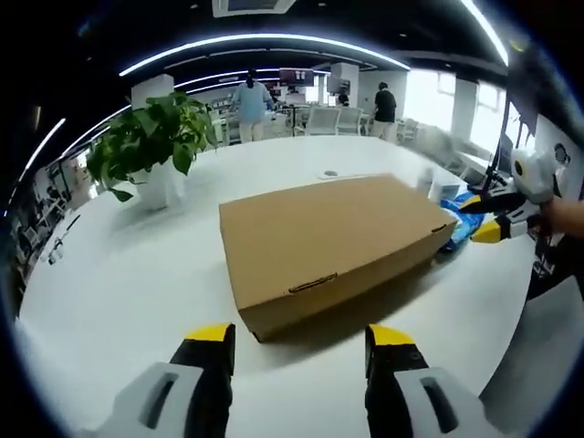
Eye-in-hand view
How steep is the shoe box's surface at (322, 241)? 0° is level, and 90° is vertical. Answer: 0°
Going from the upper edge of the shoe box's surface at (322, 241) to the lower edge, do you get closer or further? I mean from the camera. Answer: closer
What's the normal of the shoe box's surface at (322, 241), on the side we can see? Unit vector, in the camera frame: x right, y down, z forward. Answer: x=-0.03, y=-0.81, z=-0.58
